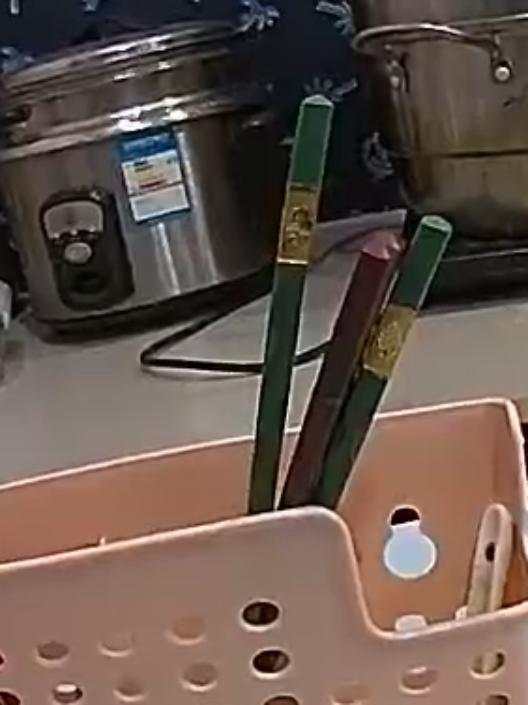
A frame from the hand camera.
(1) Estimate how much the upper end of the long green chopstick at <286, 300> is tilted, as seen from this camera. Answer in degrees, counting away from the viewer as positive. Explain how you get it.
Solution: Ends: upper <318, 92>; lower <260, 512>
Axis, lower to upper (right, down, forward): [0.10, -0.95, -0.30]
Result: -16
